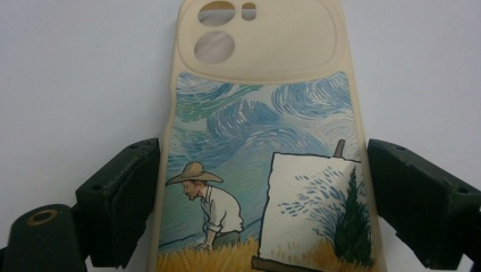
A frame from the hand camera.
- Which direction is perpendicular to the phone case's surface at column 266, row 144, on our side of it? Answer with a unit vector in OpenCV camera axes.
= x=-0.02, y=-0.34, z=-0.94
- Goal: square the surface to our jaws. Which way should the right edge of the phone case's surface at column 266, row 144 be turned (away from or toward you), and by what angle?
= Turn it 1 degree away from me.
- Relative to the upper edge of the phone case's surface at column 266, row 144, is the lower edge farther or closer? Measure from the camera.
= Closer.
